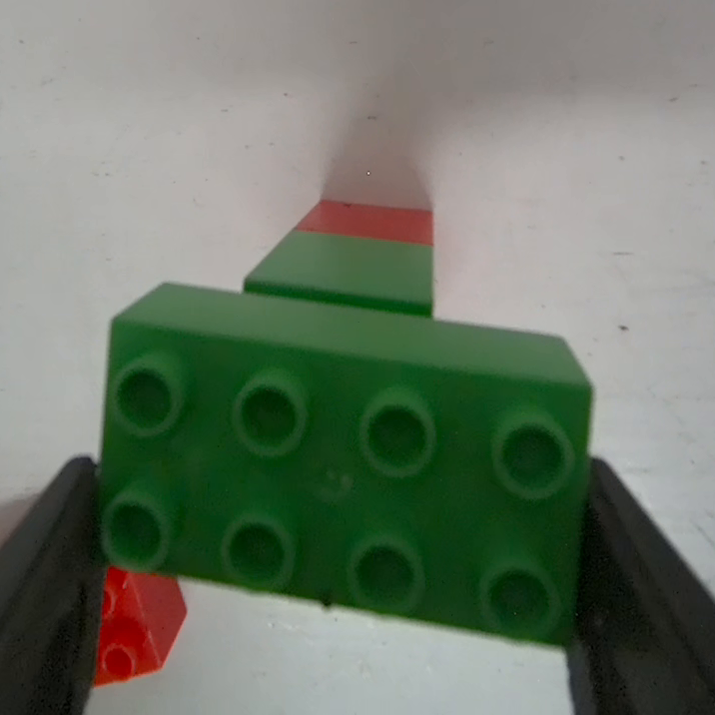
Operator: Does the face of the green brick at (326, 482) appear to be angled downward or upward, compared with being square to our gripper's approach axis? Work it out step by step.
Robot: Normal (right, down, forward): (-0.07, 0.34, -0.94)
Fingers: (-0.02, -0.71, 0.70)
Result: upward
